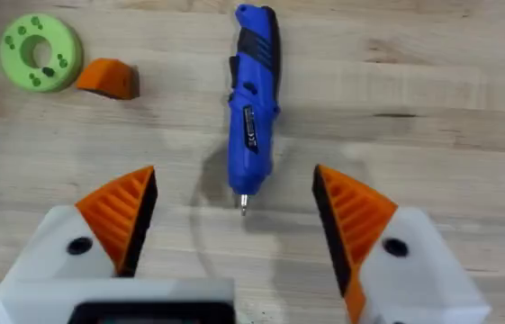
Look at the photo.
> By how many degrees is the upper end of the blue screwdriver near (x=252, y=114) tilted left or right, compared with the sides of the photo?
5 degrees right
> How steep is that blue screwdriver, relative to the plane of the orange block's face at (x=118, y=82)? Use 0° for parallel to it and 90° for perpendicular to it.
2 degrees
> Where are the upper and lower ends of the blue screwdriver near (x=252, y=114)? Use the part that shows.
(x=261, y=5) and (x=243, y=214)
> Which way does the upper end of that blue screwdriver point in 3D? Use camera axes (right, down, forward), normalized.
x=0.09, y=-1.00, z=-0.02
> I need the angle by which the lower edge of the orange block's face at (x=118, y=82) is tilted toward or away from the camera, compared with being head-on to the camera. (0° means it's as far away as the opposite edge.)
1 degree away
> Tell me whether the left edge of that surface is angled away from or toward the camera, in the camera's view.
toward
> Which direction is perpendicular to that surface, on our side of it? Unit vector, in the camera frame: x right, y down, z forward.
x=1.00, y=0.05, z=0.01
